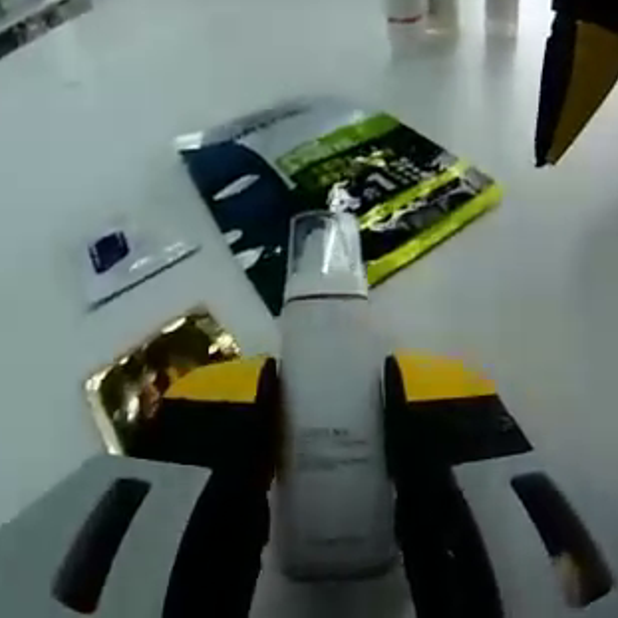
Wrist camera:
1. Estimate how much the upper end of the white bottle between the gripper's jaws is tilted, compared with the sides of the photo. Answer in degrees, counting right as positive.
-1
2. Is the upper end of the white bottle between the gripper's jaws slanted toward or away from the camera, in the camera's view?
away
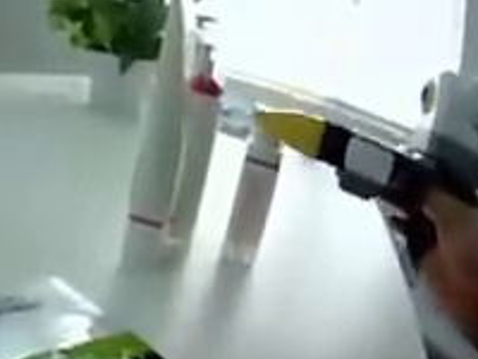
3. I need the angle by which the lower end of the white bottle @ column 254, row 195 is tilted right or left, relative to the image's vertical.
left by 14 degrees
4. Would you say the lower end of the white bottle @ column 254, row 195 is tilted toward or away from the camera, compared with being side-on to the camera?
away
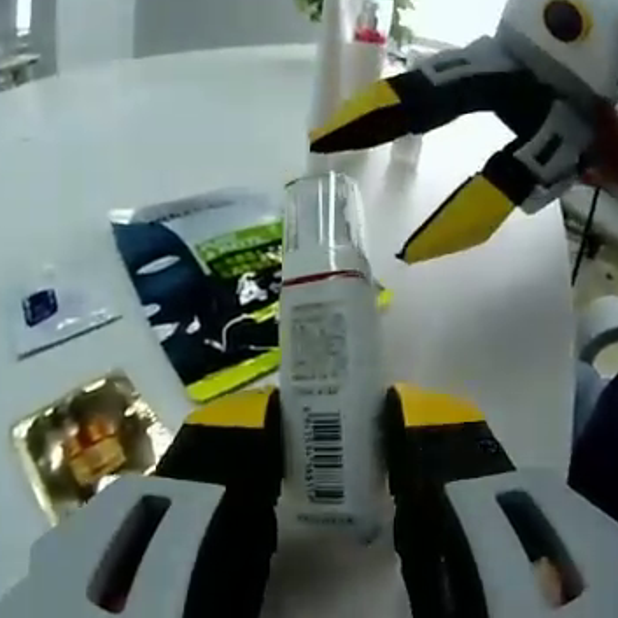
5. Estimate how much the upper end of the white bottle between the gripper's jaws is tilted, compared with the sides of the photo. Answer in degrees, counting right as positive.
-3
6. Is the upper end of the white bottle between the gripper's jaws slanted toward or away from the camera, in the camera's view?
away
